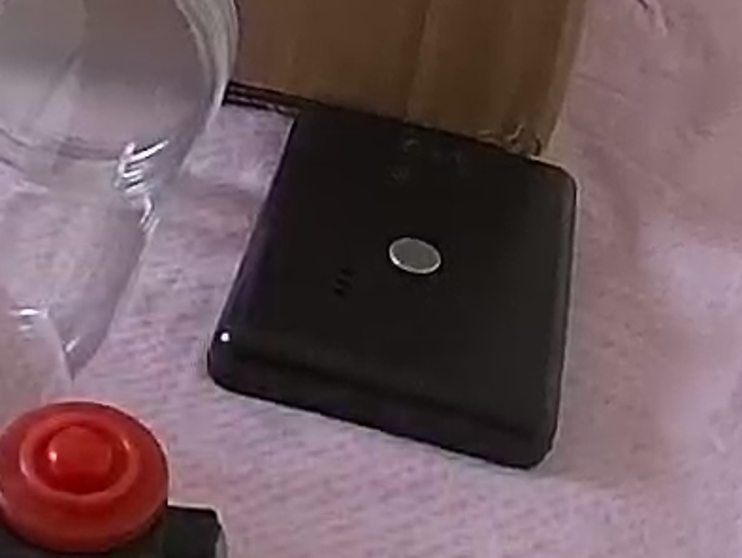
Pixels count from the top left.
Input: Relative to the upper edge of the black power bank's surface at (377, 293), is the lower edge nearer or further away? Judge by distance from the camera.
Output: Nearer.
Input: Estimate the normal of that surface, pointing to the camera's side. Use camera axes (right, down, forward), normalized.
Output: (0.20, -0.74, -0.65)
